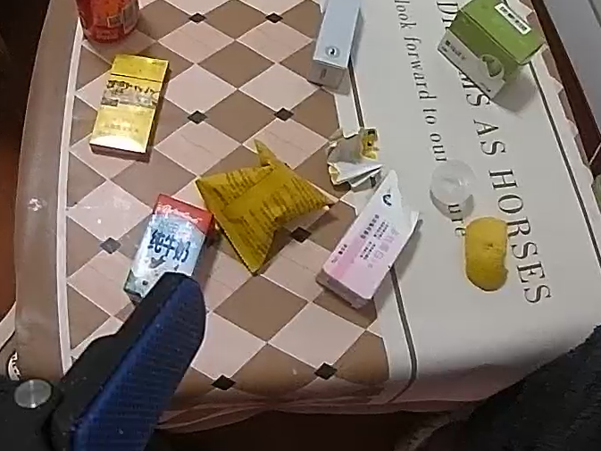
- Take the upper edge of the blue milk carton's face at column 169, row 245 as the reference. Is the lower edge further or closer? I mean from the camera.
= Closer
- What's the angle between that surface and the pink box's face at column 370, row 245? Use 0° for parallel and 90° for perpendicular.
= 1°
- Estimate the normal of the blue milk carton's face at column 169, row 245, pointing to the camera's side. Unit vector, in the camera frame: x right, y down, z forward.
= x=0.13, y=-0.36, z=-0.92
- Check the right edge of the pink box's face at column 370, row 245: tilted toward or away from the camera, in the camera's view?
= Away
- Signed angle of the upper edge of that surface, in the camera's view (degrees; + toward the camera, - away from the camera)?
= -18
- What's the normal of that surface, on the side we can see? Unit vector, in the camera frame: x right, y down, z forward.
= x=0.14, y=-0.34, z=-0.93
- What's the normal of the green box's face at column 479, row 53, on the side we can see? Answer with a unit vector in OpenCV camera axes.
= x=-0.72, y=0.61, z=-0.34
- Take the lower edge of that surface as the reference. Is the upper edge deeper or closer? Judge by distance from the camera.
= Closer
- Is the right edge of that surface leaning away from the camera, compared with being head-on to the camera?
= No
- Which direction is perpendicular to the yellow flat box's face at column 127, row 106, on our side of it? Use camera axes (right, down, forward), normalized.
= x=0.12, y=-0.32, z=-0.94
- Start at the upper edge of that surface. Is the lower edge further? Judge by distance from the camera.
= No
